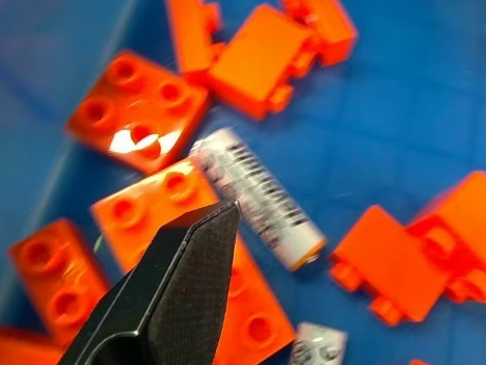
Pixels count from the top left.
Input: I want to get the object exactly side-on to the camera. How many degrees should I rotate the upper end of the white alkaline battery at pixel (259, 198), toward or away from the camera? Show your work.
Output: Ends: upper (205, 134); lower (312, 260)
Axis, lower to upper (right, down, forward): (-0.62, -0.74, 0.26)
Result: Turn it 13° toward the camera
